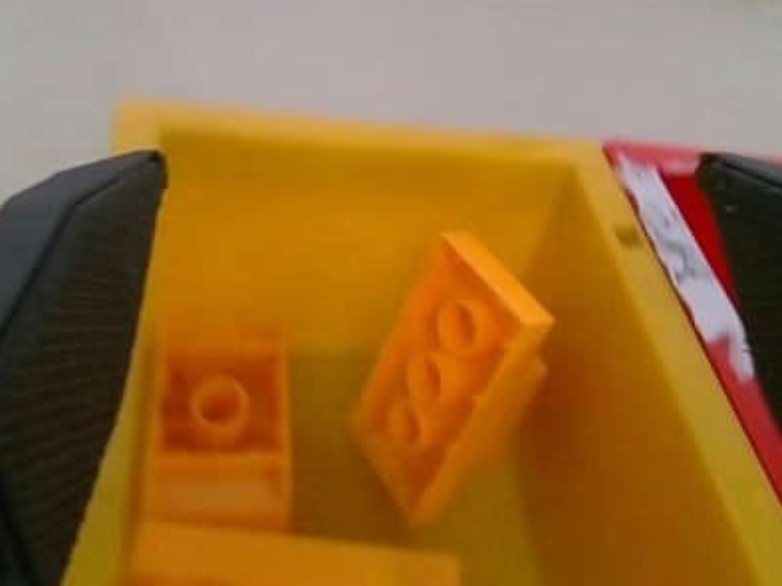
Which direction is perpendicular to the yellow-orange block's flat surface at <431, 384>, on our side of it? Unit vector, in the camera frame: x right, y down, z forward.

x=-0.76, y=0.09, z=-0.64

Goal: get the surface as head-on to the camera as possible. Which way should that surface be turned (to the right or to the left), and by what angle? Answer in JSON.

{"turn": "right", "degrees": 47}

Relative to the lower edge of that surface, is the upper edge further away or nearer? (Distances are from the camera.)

Nearer.

